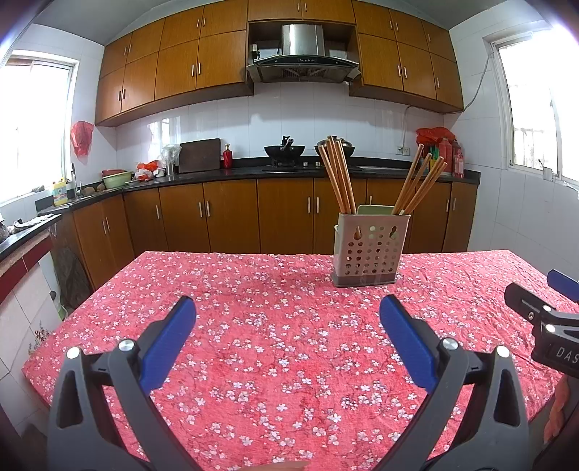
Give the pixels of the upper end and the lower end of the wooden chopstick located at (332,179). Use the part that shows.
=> (320,145) and (344,213)
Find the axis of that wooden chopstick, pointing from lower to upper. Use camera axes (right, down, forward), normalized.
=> (-0.38, -0.70, -0.60)
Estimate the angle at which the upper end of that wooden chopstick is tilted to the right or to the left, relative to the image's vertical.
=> left by 19 deg
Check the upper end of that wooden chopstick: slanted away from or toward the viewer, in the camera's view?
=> toward
